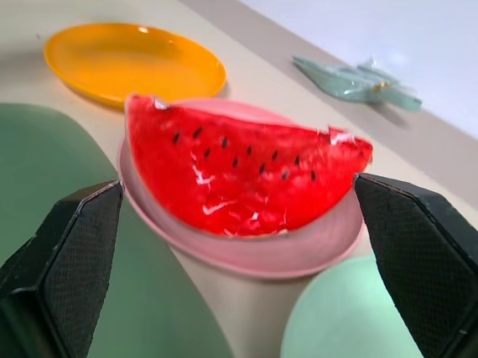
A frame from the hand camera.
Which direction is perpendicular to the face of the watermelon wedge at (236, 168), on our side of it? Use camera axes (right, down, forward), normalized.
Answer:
[0.20, 0.29, -0.94]
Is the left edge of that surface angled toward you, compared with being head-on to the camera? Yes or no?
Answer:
yes
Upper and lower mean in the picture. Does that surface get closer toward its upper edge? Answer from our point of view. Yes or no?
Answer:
yes
